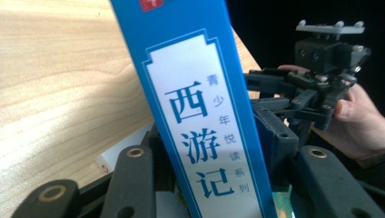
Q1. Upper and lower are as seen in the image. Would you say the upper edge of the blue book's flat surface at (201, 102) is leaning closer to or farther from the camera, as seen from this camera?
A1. closer

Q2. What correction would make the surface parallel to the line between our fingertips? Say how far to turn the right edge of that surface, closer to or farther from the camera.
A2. turn it 2 degrees farther from the camera

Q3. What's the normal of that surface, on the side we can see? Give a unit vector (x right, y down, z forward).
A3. x=-0.04, y=0.30, z=-0.95

